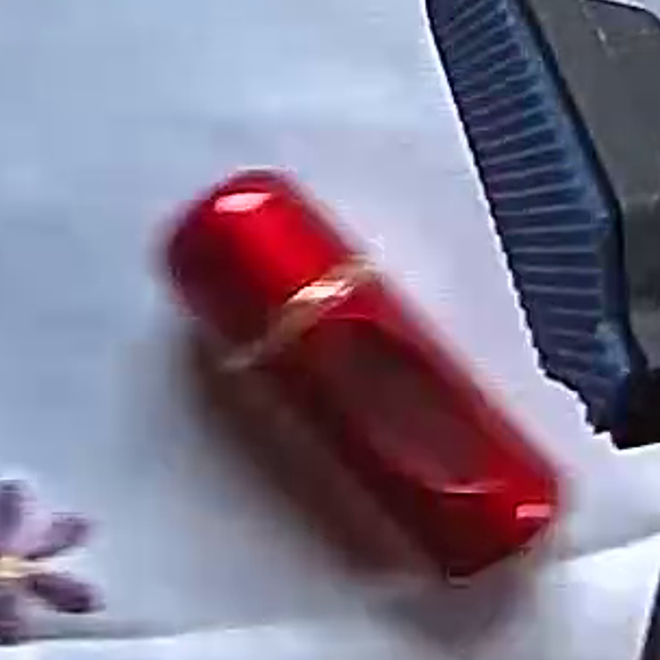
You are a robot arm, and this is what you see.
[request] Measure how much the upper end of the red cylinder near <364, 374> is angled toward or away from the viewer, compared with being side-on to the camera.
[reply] away by 4 degrees
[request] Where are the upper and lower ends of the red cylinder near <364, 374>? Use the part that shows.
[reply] <207, 193> and <527, 545>
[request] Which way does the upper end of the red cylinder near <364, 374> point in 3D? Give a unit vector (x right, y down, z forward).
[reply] [-0.64, -0.76, 0.11]
